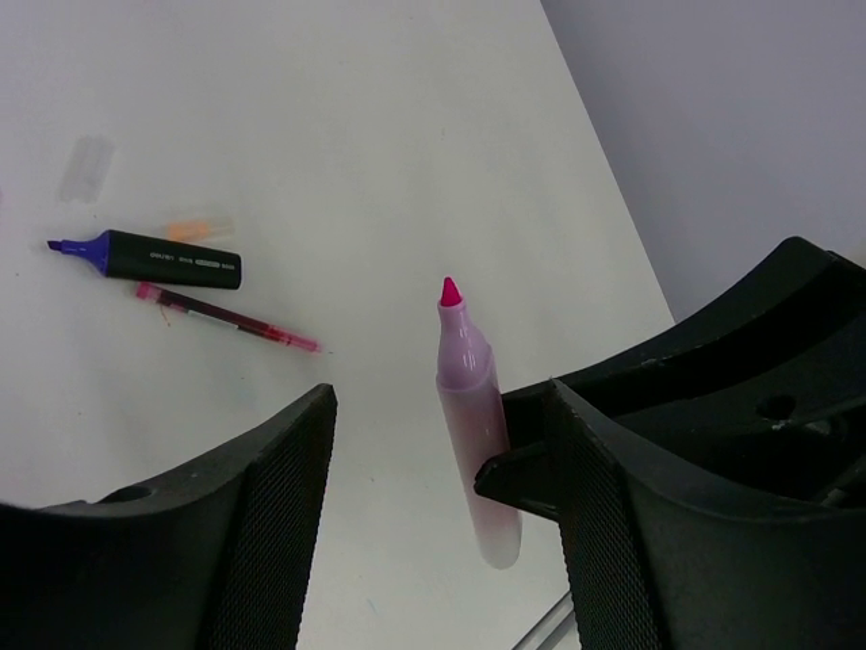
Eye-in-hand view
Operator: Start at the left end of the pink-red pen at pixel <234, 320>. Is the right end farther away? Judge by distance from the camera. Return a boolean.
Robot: true
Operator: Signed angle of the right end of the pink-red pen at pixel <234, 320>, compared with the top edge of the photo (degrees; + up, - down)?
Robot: -18
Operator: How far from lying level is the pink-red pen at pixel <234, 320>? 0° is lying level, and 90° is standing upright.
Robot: 1 deg
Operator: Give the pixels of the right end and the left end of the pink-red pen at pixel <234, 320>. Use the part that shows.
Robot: <321, 349> and <137, 288>
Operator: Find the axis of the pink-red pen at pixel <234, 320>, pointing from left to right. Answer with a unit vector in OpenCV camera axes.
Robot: [0.79, 0.32, 0.53]
